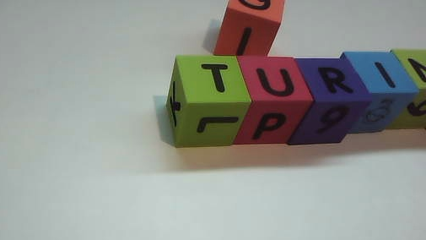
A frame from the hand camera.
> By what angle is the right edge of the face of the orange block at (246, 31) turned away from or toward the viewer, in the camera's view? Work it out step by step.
Normal (right, down, forward): [-0.18, 0.66, -0.73]
Result: 8° toward
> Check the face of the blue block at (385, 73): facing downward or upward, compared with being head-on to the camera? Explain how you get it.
Normal (right, down, forward): [0.23, -0.68, -0.70]
Result: up
